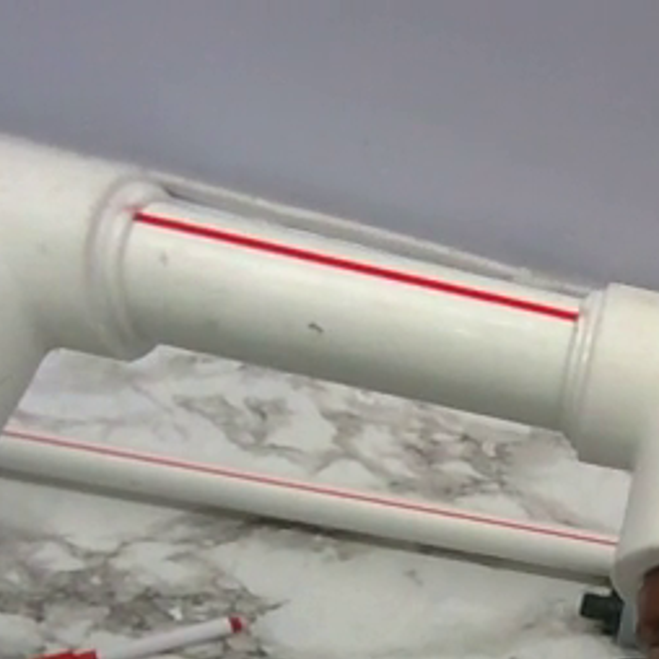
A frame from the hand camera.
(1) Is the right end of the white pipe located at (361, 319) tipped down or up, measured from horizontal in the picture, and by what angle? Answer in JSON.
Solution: {"direction": "down", "degrees": 12}
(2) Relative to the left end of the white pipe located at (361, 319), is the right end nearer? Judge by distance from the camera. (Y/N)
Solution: Y
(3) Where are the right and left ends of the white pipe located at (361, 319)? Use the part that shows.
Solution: (570, 366) and (119, 266)
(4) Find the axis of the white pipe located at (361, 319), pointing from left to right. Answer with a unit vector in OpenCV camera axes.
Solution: (0.94, 0.17, -0.31)
